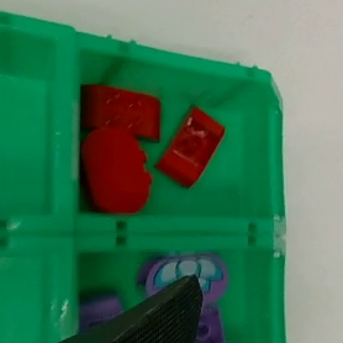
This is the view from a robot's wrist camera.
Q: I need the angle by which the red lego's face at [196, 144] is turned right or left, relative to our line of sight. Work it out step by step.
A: Normal (right, down, forward): (0.26, -0.16, -0.95)
Result: Right by 18 degrees.
